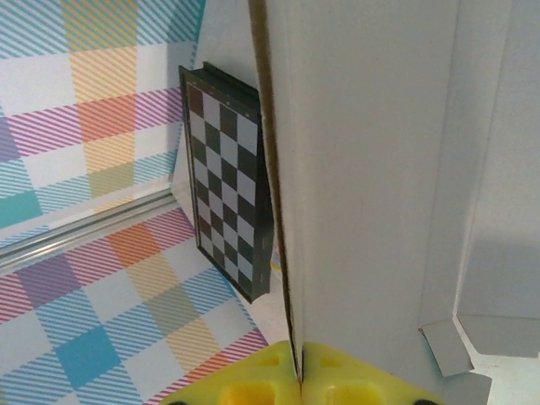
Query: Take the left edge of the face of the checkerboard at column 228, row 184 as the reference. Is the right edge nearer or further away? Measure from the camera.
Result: nearer
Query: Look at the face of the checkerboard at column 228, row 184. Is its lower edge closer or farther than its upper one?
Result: farther
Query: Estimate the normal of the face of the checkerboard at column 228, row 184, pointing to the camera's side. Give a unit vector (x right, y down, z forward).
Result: x=-0.77, y=0.35, z=-0.54
